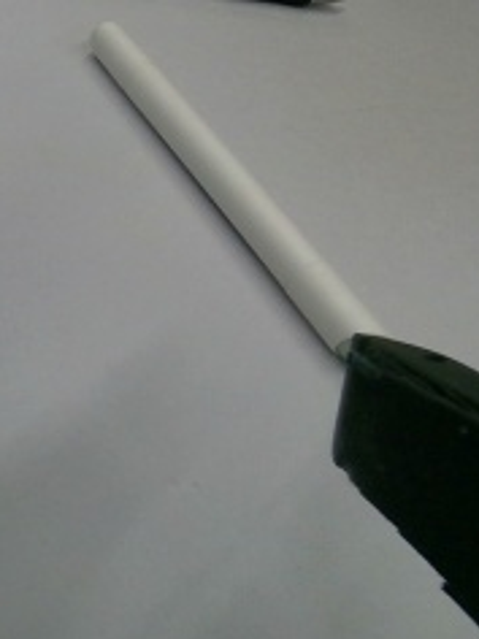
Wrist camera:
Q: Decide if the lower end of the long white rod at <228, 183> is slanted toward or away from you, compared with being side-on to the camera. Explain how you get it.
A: Ends: lower <361, 345>; upper <97, 26>
Axis, upper to lower (right, down, forward): (0.53, 0.79, -0.30)
Result: Toward.
